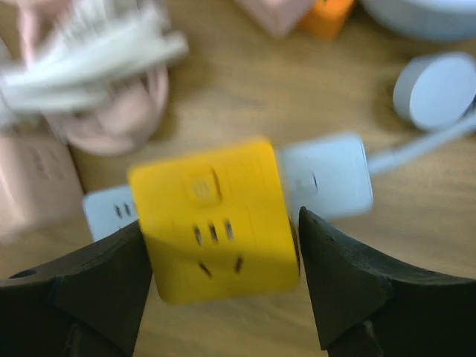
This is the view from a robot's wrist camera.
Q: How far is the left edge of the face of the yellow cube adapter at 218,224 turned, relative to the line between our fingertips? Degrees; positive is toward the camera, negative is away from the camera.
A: -7
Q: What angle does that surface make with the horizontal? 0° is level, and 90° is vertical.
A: 5°
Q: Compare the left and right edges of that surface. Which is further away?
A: left
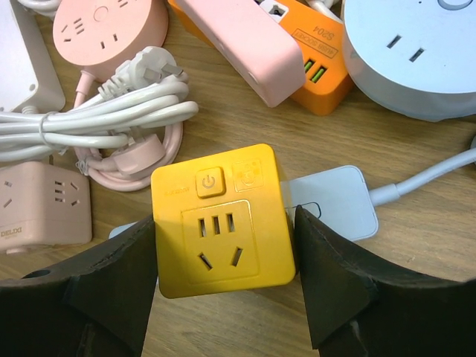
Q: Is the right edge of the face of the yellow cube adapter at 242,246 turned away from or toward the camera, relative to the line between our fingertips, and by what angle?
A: 12° toward
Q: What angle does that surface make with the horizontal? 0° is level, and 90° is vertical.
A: 3°
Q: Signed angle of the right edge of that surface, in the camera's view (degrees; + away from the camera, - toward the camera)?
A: -12
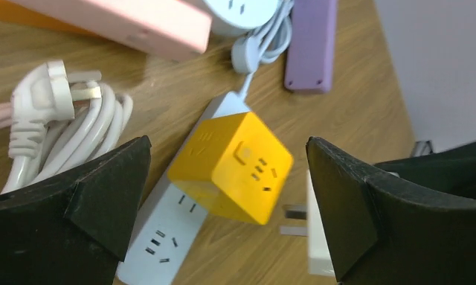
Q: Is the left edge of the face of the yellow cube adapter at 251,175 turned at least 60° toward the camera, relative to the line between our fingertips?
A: no
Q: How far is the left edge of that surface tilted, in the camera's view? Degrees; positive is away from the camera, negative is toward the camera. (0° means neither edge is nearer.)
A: -43
